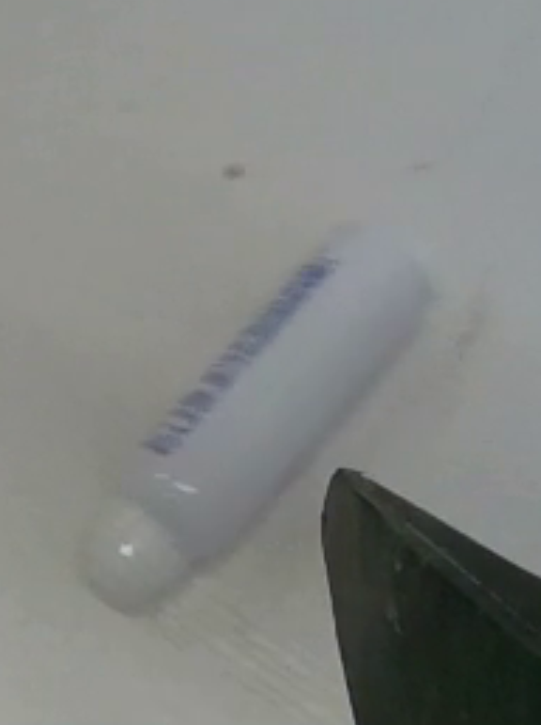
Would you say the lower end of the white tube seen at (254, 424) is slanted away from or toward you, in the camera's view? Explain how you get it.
Ends: lower (105, 601); upper (407, 242)
Axis, upper to lower (right, down, forward): [-0.62, 0.74, -0.28]
Result: toward me

